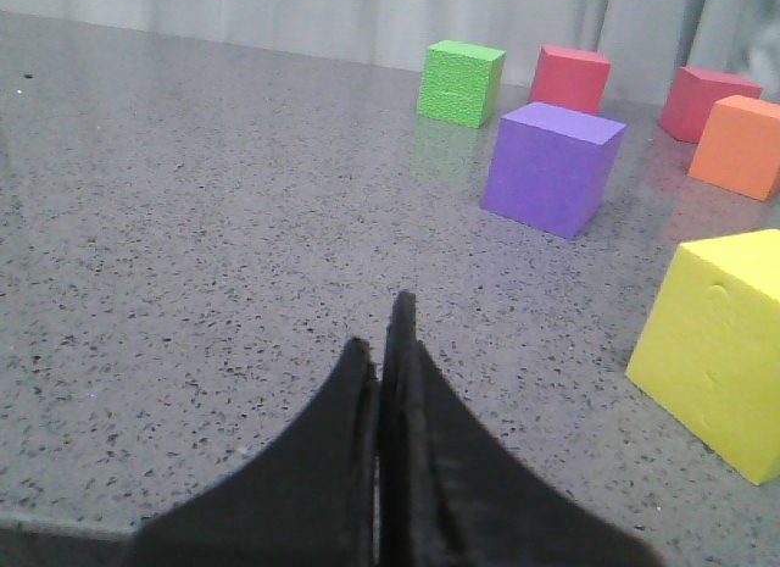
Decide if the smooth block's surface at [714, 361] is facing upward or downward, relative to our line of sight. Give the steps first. Normal (right, down, forward): x=-0.88, y=0.13, z=-0.46
Result: downward
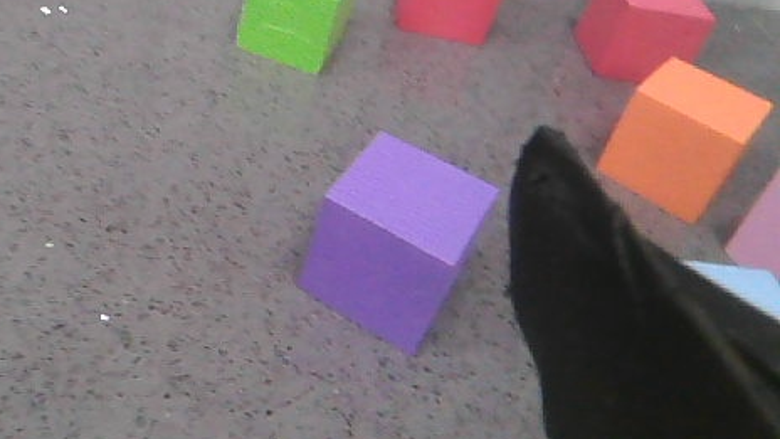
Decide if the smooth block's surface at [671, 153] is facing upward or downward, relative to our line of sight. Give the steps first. Normal (right, down, forward): x=-0.57, y=0.47, z=-0.67
Result: downward
